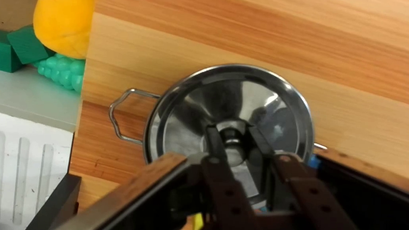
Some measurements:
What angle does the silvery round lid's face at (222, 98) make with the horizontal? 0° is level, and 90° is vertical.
4°.
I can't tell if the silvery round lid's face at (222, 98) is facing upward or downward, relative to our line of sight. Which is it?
Down.
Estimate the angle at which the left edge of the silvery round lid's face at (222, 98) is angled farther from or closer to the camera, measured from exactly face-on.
Closer by 4°.
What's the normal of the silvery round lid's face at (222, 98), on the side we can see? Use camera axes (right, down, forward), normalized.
[0.01, 0.29, -0.96]
